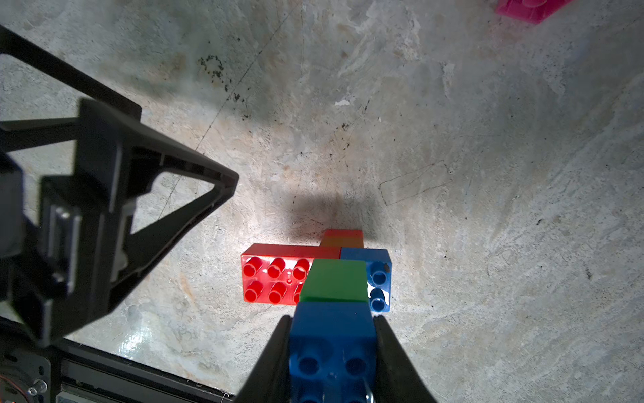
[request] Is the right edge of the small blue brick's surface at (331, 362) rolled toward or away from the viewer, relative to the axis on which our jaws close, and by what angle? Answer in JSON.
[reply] {"direction": "away", "degrees": 1}
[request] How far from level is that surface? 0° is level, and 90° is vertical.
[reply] 12°
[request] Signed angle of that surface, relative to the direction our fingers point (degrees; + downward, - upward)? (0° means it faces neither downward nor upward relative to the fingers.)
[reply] -28
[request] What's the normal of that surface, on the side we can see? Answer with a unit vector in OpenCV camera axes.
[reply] (-0.02, -0.02, -1.00)
